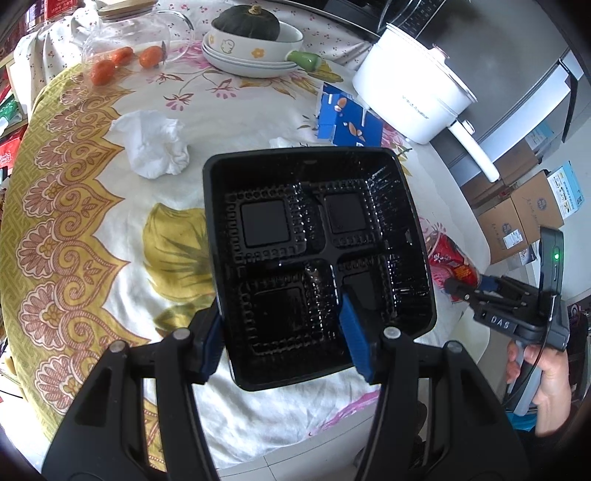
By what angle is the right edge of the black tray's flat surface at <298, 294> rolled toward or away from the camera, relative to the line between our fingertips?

away by 10 degrees

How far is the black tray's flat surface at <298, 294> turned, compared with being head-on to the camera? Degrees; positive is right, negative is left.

14

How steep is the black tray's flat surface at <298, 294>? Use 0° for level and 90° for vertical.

16 degrees

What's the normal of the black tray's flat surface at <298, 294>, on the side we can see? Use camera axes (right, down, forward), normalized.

x=0.22, y=-0.15, z=-0.96

